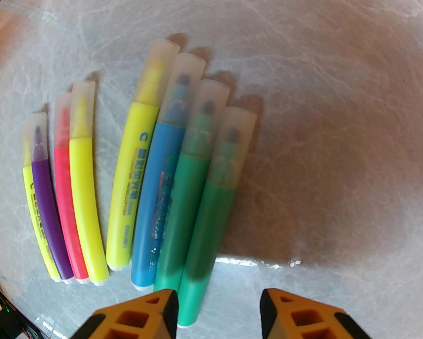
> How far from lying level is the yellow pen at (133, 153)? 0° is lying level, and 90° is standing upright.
4°
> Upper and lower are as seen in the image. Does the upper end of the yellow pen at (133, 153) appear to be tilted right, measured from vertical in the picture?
yes
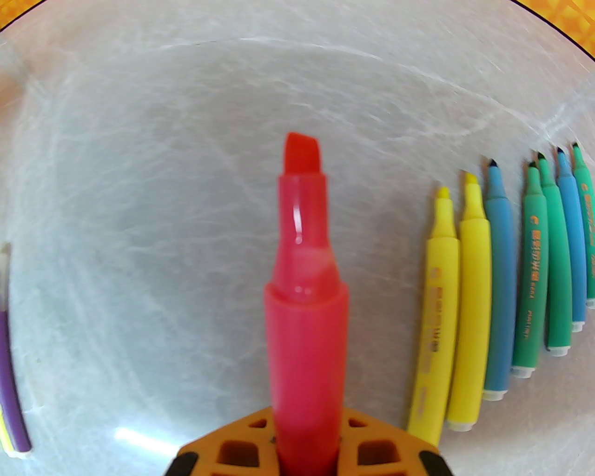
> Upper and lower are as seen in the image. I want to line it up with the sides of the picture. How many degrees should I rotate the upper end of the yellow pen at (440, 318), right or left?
turn it 4° left
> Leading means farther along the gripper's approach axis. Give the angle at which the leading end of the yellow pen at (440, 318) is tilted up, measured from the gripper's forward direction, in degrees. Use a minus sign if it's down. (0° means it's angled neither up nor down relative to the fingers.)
52
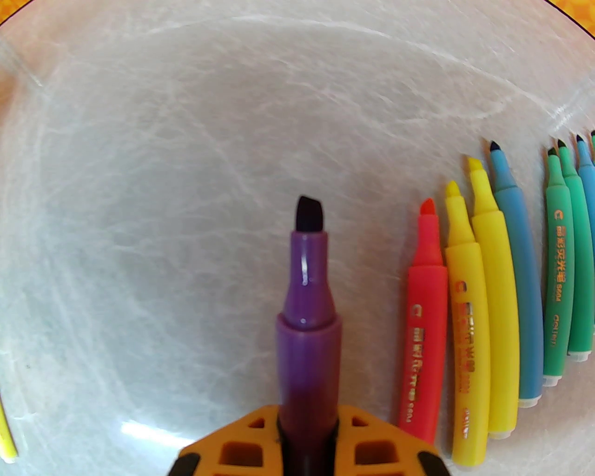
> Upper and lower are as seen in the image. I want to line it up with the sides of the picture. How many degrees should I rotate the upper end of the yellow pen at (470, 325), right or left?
turn it 3° right
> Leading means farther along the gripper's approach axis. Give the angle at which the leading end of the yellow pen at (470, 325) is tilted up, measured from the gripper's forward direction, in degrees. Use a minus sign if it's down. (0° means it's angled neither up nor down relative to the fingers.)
54
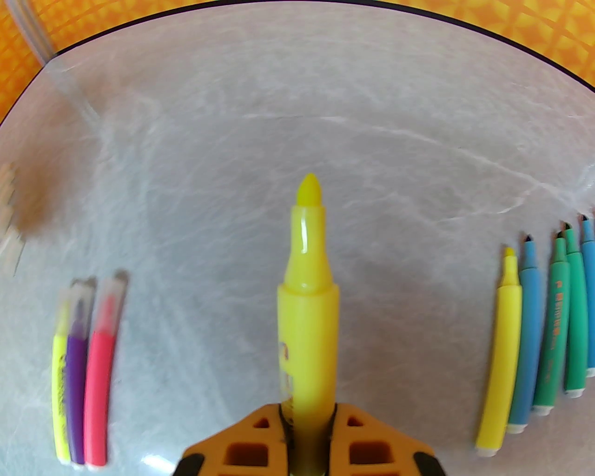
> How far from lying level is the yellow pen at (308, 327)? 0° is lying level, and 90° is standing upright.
20°
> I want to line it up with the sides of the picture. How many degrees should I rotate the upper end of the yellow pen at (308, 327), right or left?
turn it 1° right
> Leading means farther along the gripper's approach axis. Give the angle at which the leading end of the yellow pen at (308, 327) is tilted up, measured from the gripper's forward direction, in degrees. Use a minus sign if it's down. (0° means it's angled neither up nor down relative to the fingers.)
63
